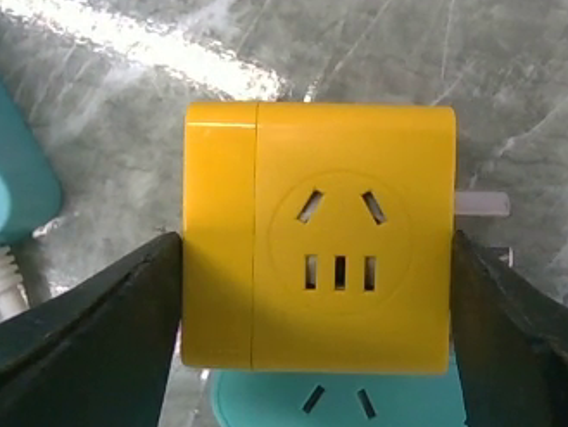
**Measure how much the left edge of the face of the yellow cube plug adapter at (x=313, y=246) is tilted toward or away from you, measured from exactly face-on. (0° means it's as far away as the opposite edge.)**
away by 2°

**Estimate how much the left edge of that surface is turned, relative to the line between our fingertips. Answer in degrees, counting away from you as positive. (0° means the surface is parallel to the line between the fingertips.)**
0

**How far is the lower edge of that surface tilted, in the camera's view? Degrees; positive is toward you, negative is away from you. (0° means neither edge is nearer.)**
-9

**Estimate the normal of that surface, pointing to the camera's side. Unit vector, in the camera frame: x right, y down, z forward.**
[-0.08, 0.10, -0.99]

